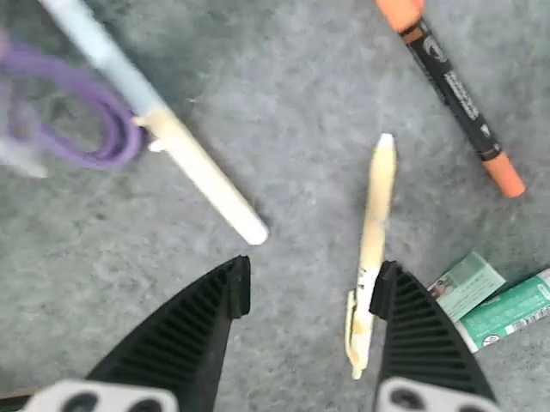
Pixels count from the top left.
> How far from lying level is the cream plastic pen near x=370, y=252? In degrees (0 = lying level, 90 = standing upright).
3°
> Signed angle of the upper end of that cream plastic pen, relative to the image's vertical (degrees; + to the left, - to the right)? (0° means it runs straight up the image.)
-10
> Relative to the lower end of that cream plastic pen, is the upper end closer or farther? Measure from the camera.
Closer
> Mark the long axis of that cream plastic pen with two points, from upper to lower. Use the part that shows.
x=392, y=133 and x=348, y=377
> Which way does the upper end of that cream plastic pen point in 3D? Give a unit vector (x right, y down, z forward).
[0.10, -0.96, -0.26]
